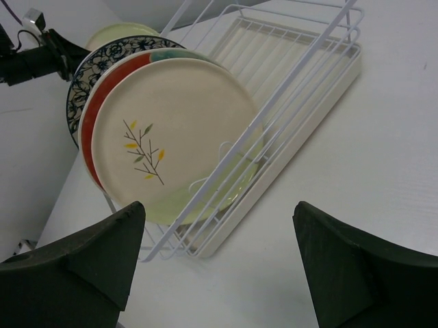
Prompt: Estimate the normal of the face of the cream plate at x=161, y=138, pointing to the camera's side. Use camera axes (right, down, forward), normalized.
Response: [0.30, 0.33, -0.90]

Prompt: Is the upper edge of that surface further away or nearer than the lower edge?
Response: Nearer.

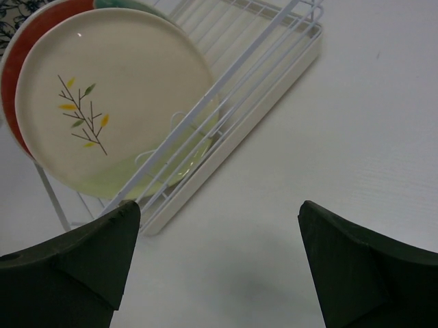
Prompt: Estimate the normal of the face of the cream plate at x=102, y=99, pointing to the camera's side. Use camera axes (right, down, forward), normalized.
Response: [0.43, 0.42, -0.80]

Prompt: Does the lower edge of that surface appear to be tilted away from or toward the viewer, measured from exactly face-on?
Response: Away.

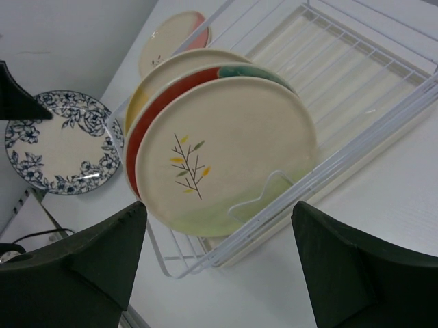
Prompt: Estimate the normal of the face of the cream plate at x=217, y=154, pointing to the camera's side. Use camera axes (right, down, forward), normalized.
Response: [0.22, 0.52, -0.82]

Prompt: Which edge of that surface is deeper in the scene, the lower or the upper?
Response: Lower.

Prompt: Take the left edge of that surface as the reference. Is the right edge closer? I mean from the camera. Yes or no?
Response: No.

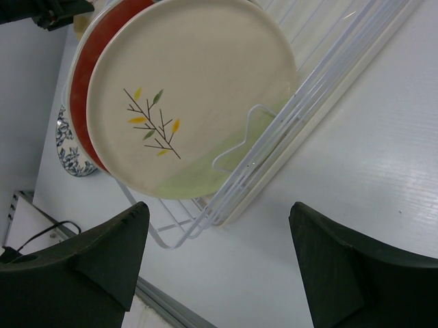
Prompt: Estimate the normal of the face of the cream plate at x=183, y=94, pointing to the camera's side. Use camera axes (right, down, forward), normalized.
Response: [0.37, 0.57, -0.73]

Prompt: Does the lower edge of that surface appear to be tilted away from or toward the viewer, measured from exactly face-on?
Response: Away.

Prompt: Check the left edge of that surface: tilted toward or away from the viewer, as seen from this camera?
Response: Toward.

